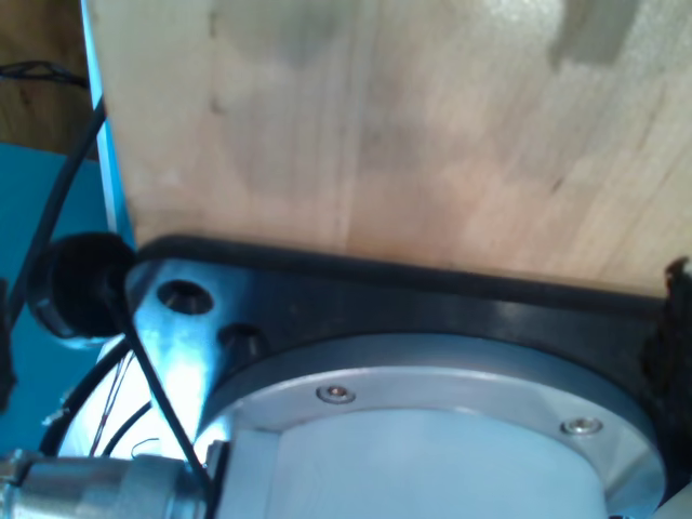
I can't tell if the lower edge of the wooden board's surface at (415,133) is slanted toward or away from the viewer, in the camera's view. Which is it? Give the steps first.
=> Normal (right, down, forward): (-0.08, 0.73, -0.68)
Result: Away
